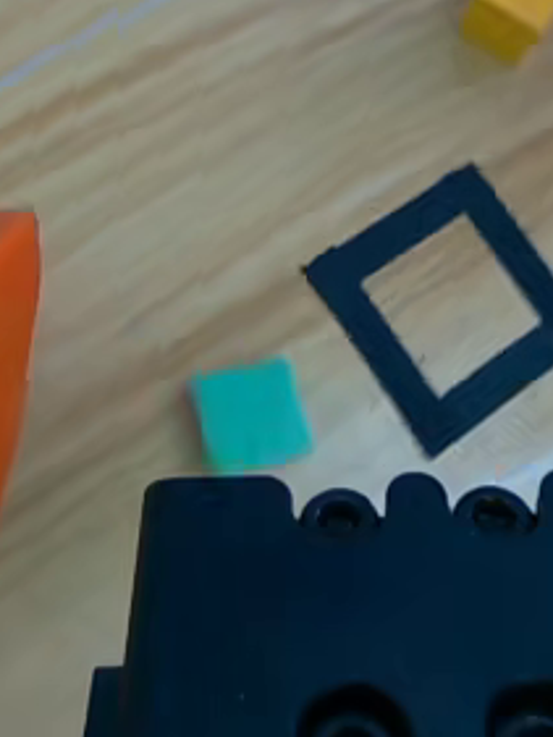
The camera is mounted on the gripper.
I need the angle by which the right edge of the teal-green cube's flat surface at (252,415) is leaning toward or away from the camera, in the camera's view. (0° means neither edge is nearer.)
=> away by 3 deg
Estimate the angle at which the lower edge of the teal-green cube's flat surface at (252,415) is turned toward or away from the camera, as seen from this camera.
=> toward by 8 deg
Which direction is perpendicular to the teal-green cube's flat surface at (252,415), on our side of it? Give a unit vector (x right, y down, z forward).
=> x=0.08, y=-0.17, z=-0.98
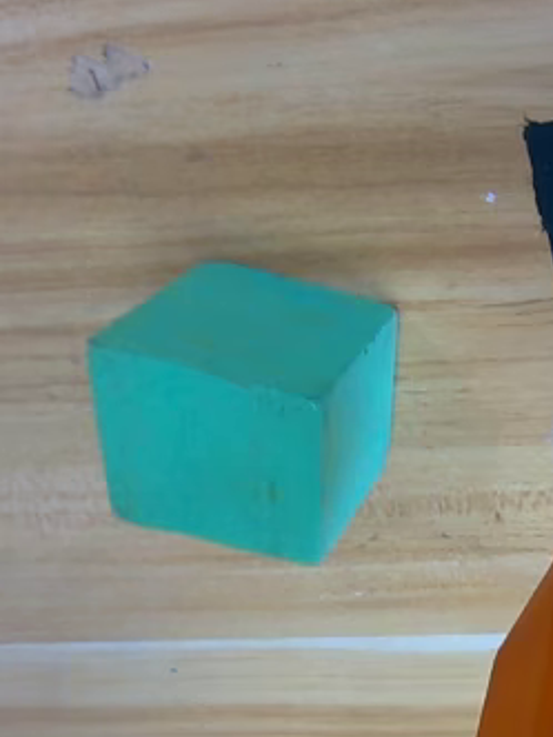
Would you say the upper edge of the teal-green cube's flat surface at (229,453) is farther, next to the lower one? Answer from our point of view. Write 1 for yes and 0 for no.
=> 0
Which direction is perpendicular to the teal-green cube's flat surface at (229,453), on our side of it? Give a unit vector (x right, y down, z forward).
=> x=-0.43, y=0.45, z=-0.78
